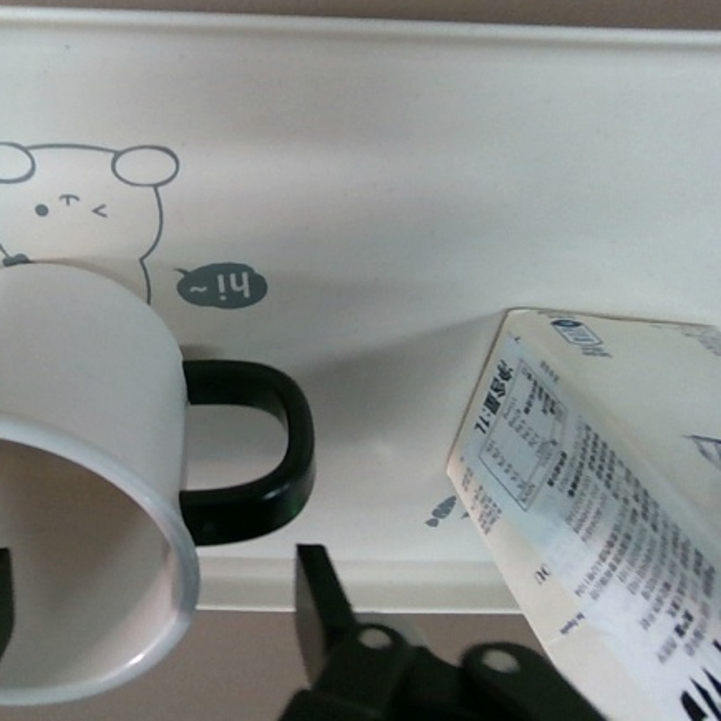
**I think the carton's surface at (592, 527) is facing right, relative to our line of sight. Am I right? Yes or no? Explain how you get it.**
Normal (right, down, forward): [-0.92, -0.05, -0.39]
Result: No

